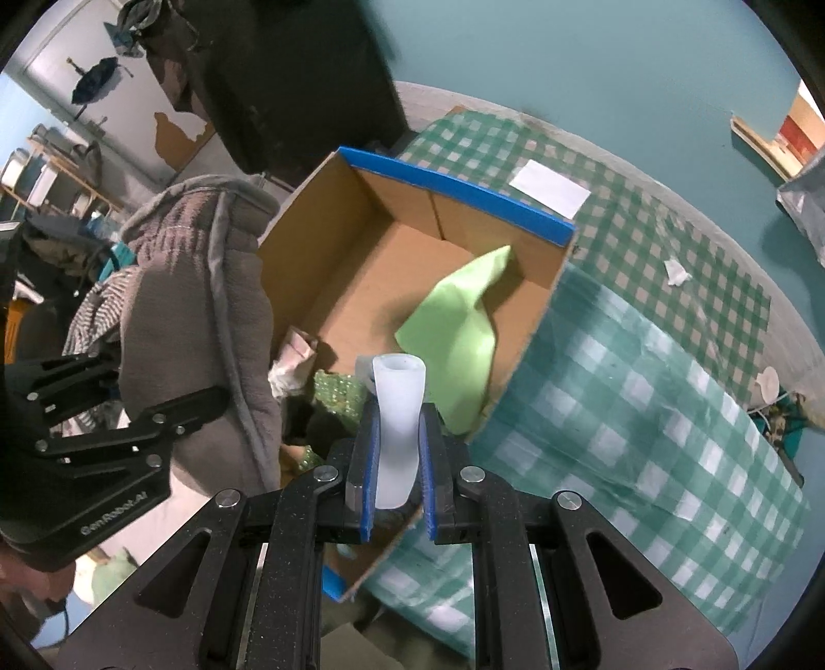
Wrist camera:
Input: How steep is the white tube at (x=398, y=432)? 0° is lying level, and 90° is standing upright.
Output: 28°
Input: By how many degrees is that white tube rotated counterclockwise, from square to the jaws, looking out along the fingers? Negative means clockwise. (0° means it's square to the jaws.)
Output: -1
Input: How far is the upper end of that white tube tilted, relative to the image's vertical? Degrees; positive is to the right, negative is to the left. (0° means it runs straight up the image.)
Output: 1
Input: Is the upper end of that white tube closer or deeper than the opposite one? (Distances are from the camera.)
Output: closer
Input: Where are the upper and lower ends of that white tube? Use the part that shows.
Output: (x=400, y=354) and (x=396, y=509)
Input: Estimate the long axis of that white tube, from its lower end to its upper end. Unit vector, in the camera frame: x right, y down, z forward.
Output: x=0.03, y=-0.97, z=-0.25
